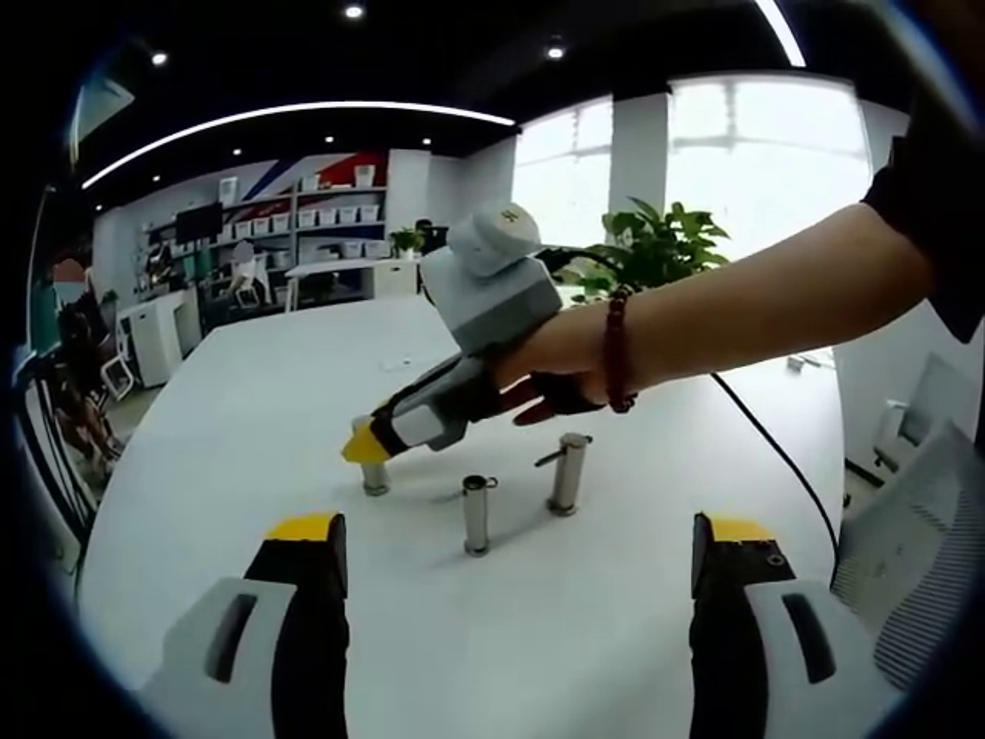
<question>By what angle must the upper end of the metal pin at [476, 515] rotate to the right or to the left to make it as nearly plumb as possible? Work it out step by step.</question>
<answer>Ends: upper [474, 474]; lower [478, 556]
Axis, lower to upper (right, down, forward): (0.02, -0.93, -0.37)
Up: (0.03, -0.92, -0.39)
Result: Turn it right by 1°.</answer>
